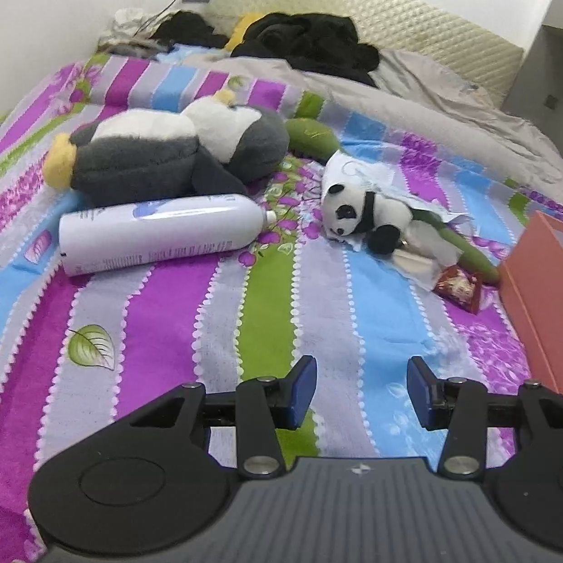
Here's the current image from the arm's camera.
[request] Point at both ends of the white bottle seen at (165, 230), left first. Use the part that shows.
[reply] (59, 251) and (275, 216)
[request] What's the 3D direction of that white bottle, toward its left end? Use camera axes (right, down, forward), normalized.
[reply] (-0.88, 0.18, -0.45)
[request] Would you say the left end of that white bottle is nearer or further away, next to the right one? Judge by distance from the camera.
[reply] Nearer.
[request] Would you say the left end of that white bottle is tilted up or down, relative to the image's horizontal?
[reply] Down.
